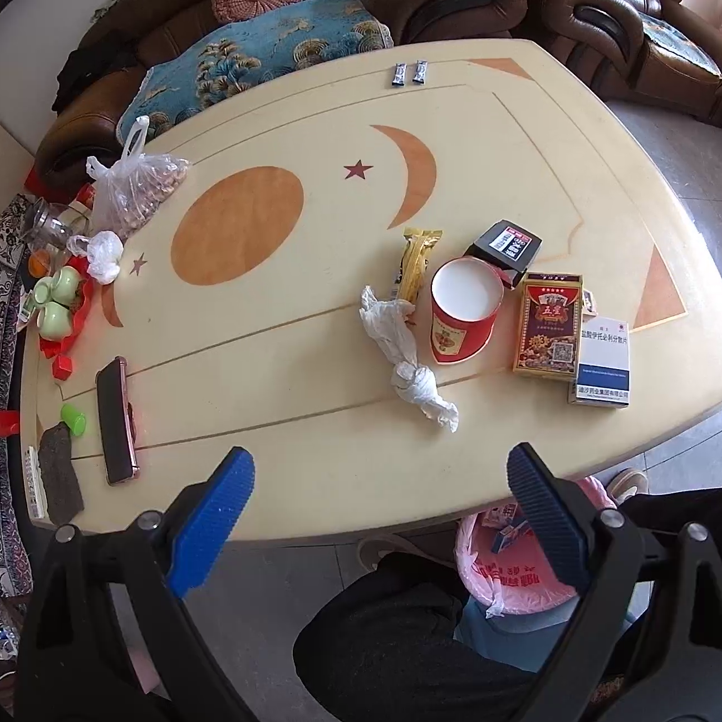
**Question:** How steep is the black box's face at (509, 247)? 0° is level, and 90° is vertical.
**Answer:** 32°

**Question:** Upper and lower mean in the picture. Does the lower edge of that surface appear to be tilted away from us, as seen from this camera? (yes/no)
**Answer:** no

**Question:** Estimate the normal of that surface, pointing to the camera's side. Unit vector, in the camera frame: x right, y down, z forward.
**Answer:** [0.14, -0.64, -0.76]

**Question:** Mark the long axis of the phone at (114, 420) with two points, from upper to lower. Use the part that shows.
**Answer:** (109, 356) and (125, 483)

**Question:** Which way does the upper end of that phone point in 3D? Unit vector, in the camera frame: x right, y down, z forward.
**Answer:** [-0.33, -0.90, 0.29]

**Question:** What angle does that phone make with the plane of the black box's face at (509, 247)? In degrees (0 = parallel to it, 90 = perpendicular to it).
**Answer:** 18°

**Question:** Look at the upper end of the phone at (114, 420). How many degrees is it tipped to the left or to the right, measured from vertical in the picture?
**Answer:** 7° left

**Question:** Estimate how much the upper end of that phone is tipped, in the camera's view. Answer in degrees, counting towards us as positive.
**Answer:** -17

